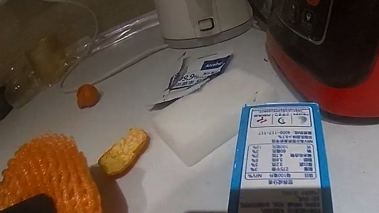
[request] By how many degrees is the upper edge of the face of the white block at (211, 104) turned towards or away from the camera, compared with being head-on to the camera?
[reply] away from the camera by 50°
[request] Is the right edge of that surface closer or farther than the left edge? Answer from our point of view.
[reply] closer
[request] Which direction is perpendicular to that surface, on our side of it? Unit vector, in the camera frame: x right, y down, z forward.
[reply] [-0.29, -0.73, -0.61]
